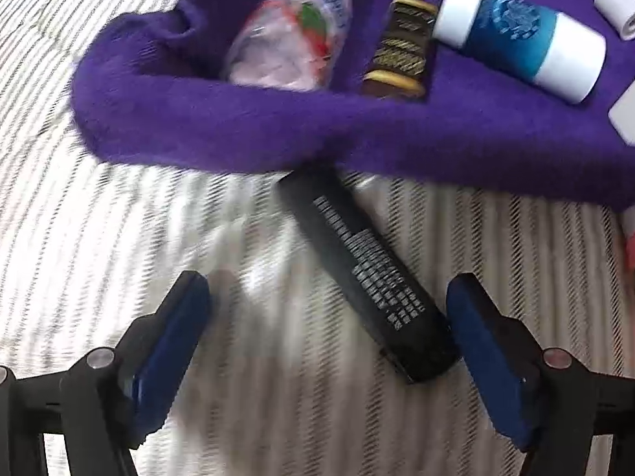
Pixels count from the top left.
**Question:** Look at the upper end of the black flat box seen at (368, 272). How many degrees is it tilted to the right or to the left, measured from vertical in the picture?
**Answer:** 36 degrees left.

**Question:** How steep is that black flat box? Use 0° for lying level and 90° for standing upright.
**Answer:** 1 degree.

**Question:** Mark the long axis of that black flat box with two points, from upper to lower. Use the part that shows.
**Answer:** (294, 169) and (443, 374)

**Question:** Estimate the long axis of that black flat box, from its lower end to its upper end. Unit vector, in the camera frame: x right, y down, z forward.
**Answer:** x=-0.55, y=-0.79, z=0.27

